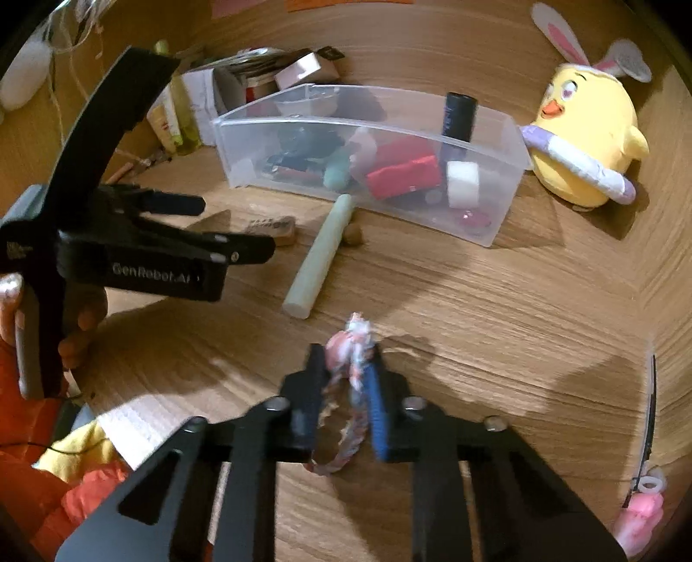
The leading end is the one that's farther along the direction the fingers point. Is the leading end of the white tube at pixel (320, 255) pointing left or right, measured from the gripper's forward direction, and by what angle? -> 19° right
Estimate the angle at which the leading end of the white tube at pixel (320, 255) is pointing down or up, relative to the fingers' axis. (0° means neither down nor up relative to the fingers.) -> 37° up
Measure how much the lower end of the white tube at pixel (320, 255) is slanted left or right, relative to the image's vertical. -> 24° left
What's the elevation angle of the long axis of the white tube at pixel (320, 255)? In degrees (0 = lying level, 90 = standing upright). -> 0°
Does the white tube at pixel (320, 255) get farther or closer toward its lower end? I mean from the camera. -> closer
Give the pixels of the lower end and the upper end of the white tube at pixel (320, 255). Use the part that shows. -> (293, 316) and (348, 194)
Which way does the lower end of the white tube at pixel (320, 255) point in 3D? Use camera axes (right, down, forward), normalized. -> [-0.25, 0.75, -0.61]
